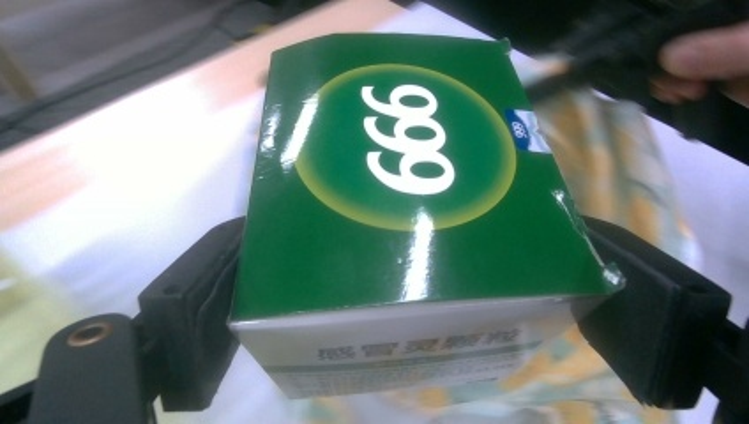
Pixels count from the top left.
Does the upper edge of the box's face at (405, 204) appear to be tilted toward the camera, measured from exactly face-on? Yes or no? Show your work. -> Normal (right, down, forward): (0.05, -0.48, -0.88)
Result: no
